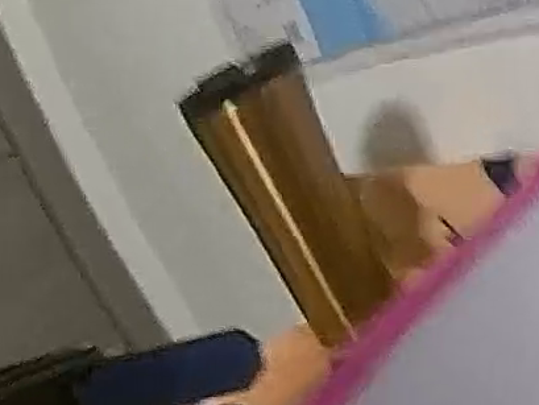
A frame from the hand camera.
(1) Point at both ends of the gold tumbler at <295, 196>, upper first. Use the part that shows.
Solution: <230, 63> and <366, 326>
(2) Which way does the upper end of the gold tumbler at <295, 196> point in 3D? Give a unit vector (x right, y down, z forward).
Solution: x=-0.48, y=-0.83, z=-0.29
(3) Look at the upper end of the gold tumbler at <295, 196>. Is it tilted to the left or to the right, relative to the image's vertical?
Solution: left
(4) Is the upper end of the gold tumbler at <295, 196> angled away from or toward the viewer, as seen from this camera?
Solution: toward
